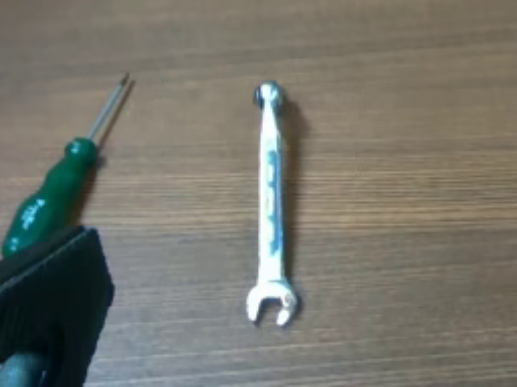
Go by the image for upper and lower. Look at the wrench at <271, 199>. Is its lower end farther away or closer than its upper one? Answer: closer
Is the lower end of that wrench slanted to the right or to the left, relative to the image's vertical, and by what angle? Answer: 0 degrees
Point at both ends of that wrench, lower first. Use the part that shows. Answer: <271, 326> and <272, 81>
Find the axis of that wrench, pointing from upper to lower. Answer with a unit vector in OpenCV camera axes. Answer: (0.00, 0.84, -0.54)
